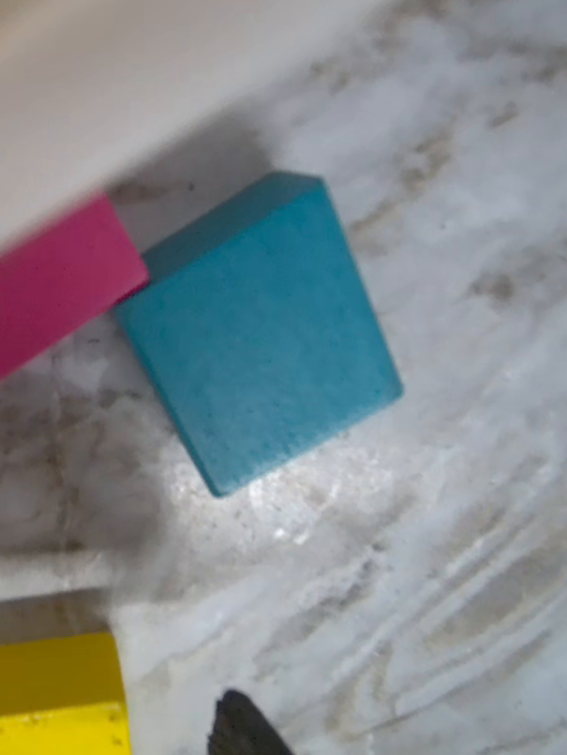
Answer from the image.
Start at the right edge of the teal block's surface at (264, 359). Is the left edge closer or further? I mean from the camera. closer
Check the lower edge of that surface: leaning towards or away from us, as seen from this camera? away
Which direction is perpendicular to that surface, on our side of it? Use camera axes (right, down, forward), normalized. (0.38, 0.37, -0.85)
